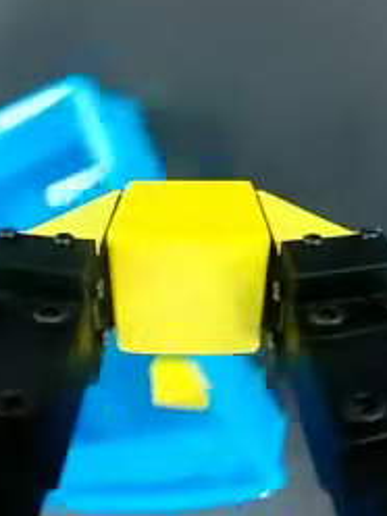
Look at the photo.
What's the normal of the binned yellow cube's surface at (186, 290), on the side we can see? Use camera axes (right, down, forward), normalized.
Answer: [-0.05, 0.51, -0.86]
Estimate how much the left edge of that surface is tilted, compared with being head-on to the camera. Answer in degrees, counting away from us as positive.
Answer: 5
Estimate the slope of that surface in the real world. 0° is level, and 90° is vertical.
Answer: 21 degrees
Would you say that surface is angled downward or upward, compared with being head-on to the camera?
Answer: down
